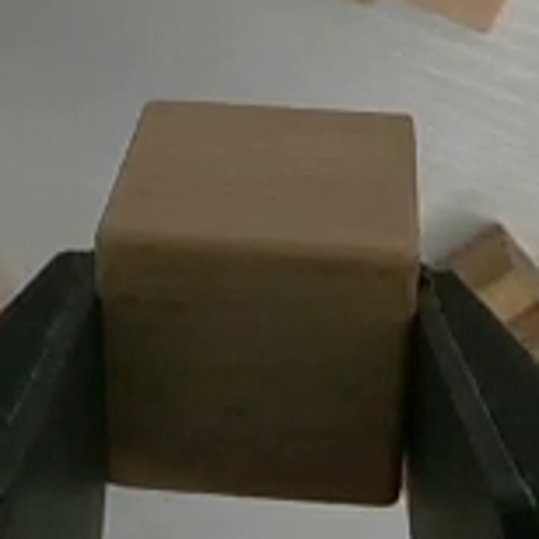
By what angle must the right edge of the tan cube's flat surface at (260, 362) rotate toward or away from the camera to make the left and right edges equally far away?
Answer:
Turn it 6 deg away from the camera
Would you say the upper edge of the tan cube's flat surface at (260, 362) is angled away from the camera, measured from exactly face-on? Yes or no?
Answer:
No
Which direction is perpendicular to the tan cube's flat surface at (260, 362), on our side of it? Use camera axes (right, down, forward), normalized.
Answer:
[-0.08, 0.52, -0.85]
